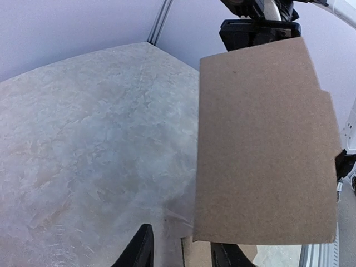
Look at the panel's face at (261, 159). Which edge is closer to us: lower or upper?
lower

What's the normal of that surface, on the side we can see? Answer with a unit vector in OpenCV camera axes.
[-0.42, -0.37, -0.83]

